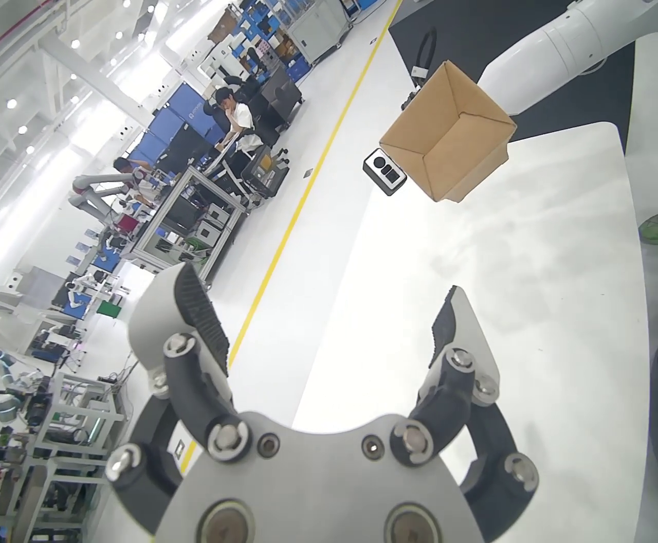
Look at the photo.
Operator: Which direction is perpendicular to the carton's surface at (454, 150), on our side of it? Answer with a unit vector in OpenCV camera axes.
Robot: (-0.53, 0.25, -0.81)
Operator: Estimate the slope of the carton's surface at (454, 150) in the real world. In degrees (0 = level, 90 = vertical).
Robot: 43°
